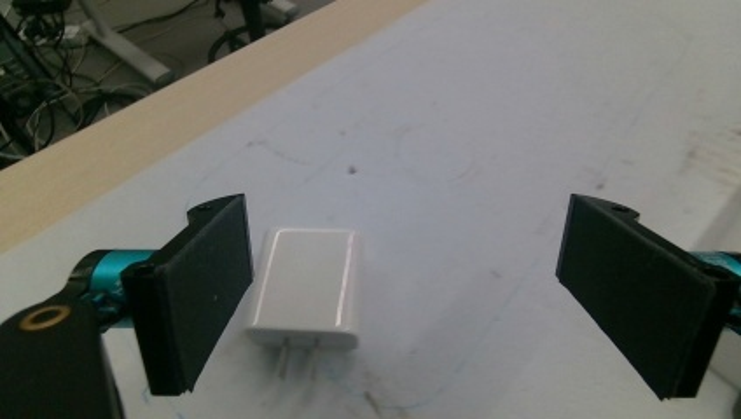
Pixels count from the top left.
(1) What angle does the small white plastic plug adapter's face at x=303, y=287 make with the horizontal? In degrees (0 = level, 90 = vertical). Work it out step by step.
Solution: Normal (right, down, forward): (0.02, -0.59, -0.80)
Up: (0.02, -0.57, -0.82)
Result: 2 deg
